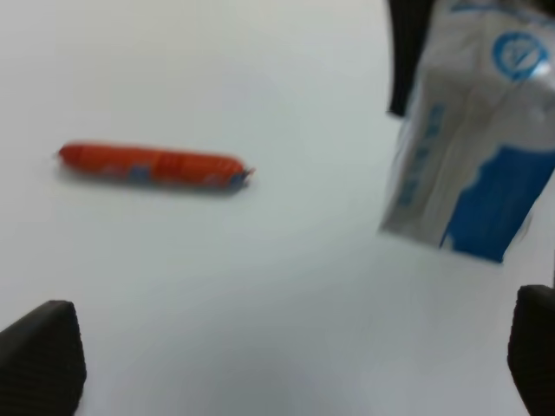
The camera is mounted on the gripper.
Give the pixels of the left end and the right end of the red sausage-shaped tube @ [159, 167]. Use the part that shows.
[57, 156] and [251, 177]
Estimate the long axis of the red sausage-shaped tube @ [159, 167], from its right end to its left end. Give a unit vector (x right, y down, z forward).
x=-0.98, y=-0.11, z=0.15
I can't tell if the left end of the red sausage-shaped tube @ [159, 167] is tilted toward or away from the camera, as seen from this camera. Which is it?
Away.
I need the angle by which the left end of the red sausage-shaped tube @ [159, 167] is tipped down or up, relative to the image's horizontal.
Up by 6°.
